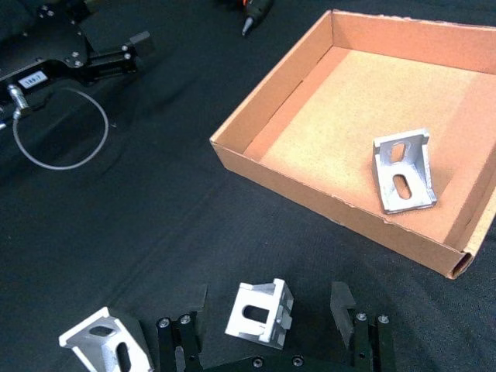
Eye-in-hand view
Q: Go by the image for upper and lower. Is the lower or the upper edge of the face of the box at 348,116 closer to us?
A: lower
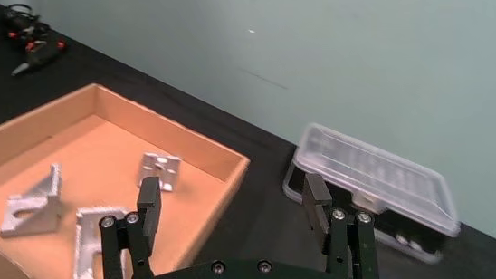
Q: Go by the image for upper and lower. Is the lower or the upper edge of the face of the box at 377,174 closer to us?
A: lower
